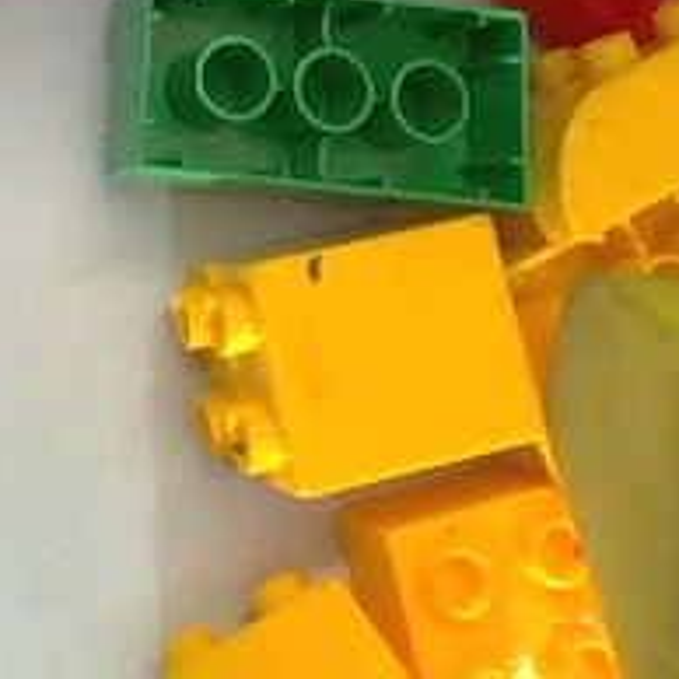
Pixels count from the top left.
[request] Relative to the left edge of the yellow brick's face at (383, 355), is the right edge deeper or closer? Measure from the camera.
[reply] deeper
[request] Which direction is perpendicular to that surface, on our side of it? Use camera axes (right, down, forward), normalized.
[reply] [0.38, 0.06, -0.92]
